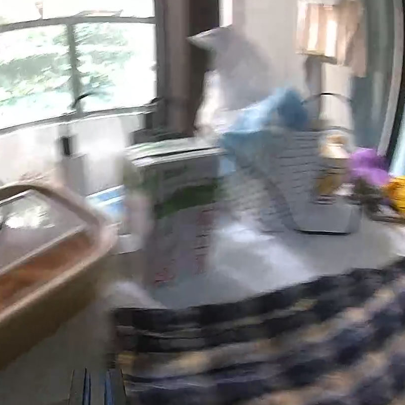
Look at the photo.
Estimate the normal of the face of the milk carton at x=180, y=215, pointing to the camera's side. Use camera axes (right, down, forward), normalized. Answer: (0.59, 0.37, -0.72)
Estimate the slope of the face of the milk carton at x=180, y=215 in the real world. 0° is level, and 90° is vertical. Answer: 85 degrees
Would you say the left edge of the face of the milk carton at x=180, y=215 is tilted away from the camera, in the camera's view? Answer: No
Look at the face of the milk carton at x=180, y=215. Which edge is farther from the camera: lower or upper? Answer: The lower edge
